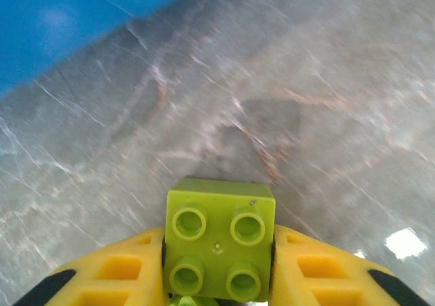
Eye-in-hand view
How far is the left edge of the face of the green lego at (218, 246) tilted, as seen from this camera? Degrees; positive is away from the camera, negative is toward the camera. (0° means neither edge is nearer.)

3

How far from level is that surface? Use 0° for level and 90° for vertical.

7°

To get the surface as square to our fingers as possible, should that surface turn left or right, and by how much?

Turn it 2° right

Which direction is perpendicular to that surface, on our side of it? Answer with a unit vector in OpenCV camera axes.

[-0.05, 0.02, -1.00]

